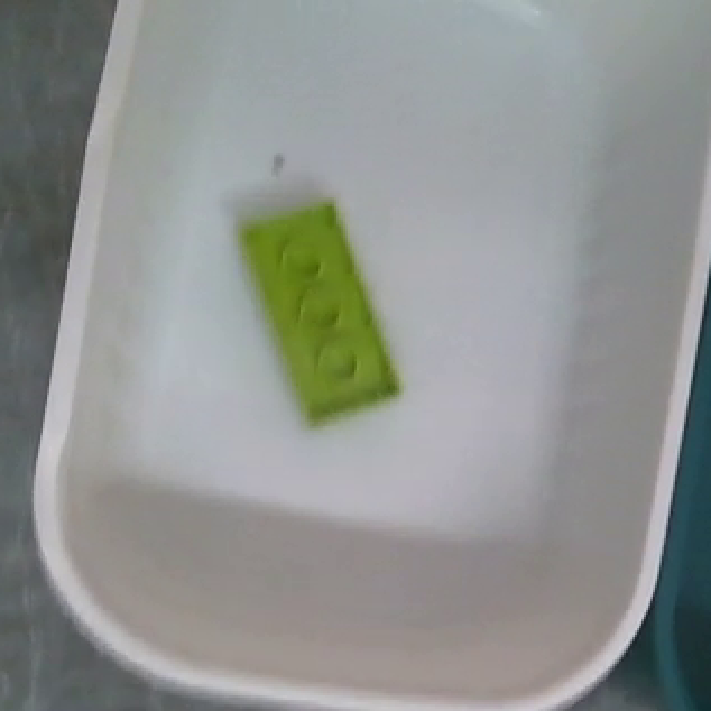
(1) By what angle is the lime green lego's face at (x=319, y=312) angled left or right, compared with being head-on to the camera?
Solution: 10° right
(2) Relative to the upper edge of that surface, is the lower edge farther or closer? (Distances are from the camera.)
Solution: closer
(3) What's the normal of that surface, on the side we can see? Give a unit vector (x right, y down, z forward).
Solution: (0.21, -0.14, -0.97)
